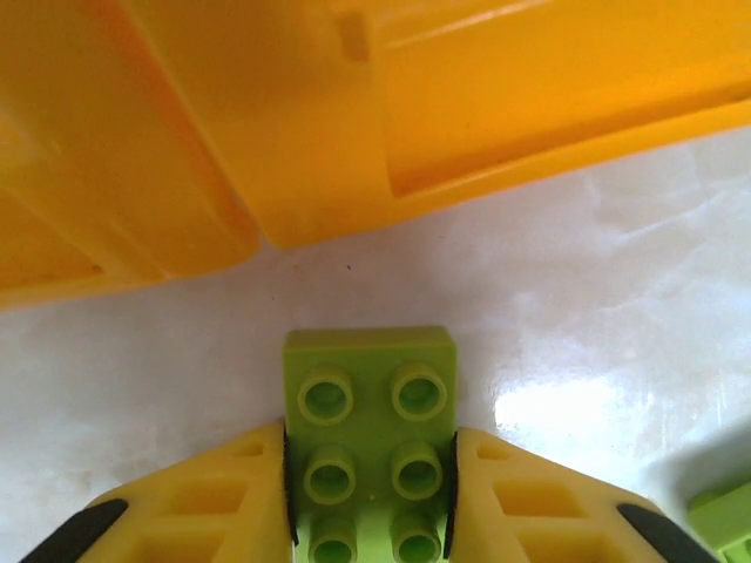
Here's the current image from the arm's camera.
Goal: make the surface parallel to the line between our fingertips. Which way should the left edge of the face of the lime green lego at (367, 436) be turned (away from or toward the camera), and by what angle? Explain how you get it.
Normal (right, down, forward): [0.03, 0.18, -0.98]
Line between the fingertips: [1.00, 0.01, 0.01]
Result: turn it away from the camera by 1 deg
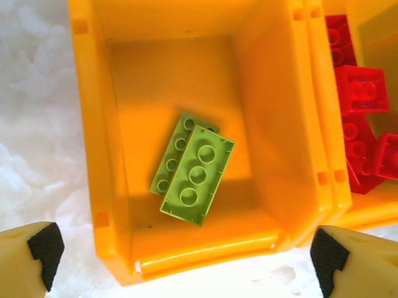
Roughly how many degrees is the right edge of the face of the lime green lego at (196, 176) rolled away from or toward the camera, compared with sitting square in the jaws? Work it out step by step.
Normal (right, down, forward): [0.17, -0.08, -0.98]
Line between the fingertips: [1.00, 0.00, 0.05]
Result: away by 7 deg
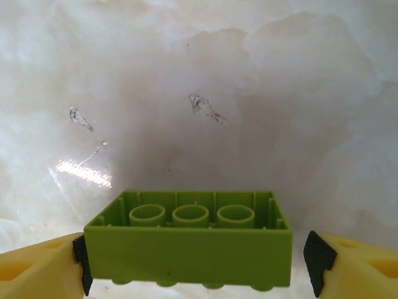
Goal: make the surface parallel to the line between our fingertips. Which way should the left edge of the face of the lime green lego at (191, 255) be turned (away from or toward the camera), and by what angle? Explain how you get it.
Normal (right, down, forward): [-0.10, 0.19, -0.98]
Line between the fingertips: [1.00, 0.00, 0.00]
Result: turn it toward the camera by 6 deg
